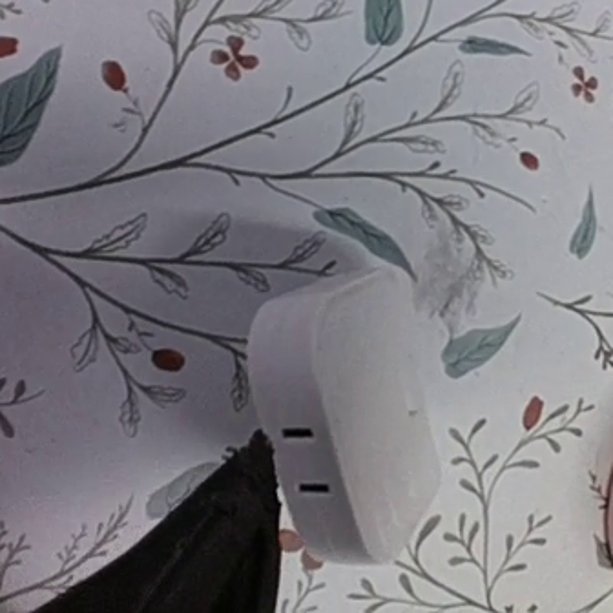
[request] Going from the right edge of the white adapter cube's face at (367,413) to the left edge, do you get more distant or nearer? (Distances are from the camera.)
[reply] nearer
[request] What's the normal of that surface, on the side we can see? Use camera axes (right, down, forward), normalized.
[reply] x=0.85, y=-0.11, z=-0.51
